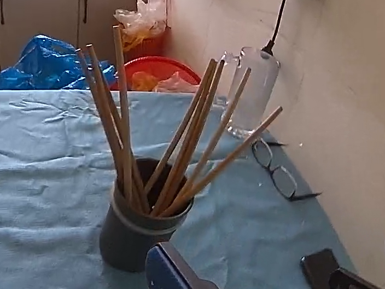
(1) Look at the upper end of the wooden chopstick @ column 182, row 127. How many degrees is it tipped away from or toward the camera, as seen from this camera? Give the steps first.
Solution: Ends: upper column 214, row 60; lower column 145, row 193
Axis, lower to upper (right, down, forward): x=0.49, y=-0.87, z=0.01
Result: away by 2 degrees
